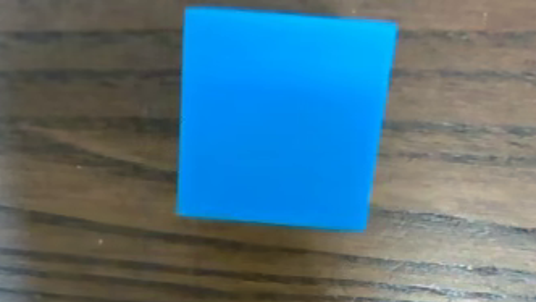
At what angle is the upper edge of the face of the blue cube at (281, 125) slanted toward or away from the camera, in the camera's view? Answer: 2° toward
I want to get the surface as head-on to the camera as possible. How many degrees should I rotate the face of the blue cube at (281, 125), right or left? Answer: Turn it 1° right
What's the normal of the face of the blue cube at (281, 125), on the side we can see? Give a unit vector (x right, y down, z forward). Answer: (-0.03, 0.08, -1.00)
